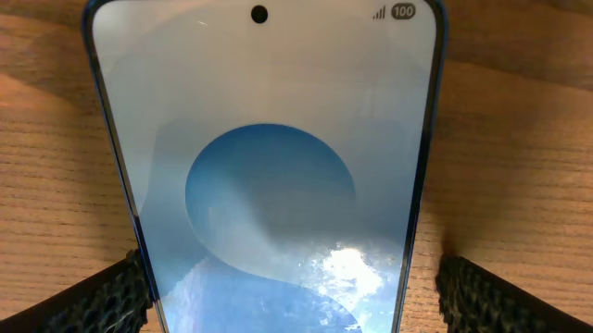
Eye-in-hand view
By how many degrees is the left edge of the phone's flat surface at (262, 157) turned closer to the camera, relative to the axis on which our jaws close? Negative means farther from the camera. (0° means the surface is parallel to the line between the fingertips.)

-1

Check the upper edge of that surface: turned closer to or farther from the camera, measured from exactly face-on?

closer

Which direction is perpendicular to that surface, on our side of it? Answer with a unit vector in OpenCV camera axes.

x=-0.02, y=0.40, z=-0.92

